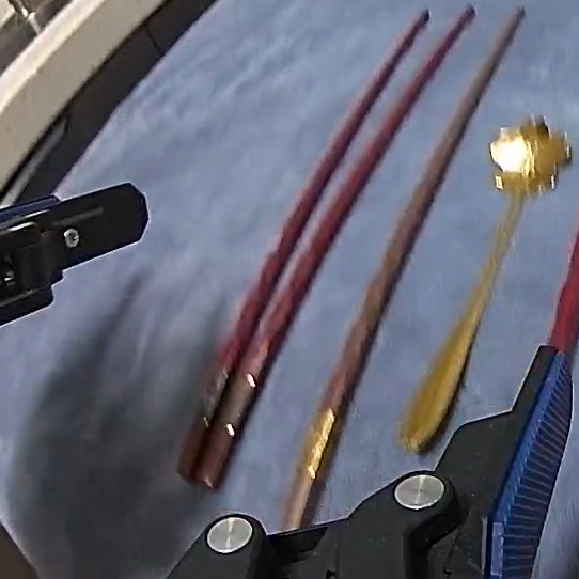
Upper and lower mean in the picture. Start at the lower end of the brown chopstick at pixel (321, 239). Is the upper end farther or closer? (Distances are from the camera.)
Farther.
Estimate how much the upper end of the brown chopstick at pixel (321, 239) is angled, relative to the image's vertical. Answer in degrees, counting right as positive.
29
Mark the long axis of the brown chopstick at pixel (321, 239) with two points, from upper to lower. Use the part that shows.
(472, 8) and (204, 485)
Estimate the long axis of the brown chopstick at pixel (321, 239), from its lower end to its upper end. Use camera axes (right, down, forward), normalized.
[0.48, -0.82, 0.32]
